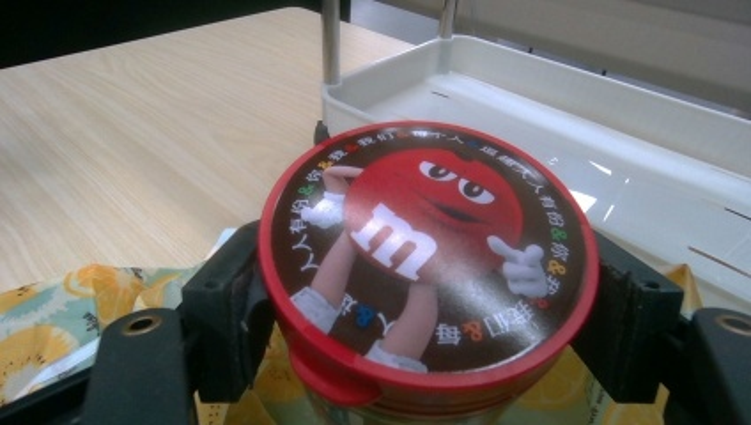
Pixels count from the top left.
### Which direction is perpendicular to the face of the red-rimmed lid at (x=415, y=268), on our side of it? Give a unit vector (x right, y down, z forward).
[0.04, -0.65, -0.76]

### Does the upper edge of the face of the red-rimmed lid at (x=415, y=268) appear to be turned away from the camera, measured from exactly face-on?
yes

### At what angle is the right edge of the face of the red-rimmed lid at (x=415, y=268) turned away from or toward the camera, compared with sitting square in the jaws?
away by 2°

